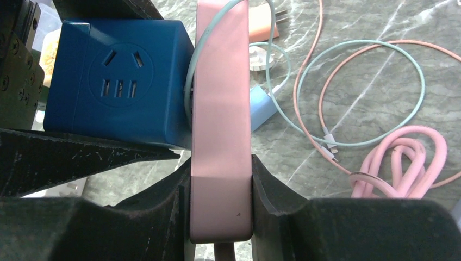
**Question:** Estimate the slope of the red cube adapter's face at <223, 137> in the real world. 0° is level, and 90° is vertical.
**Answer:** 22 degrees

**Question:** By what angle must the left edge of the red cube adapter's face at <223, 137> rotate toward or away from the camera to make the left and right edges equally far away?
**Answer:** Turn it toward the camera by 2 degrees

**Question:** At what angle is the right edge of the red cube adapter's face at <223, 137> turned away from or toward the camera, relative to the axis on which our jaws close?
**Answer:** Away by 1 degree

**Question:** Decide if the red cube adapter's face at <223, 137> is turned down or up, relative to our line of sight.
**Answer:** Up

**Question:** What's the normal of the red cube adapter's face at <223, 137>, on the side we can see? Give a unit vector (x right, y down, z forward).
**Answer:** x=-0.01, y=-0.20, z=-0.98

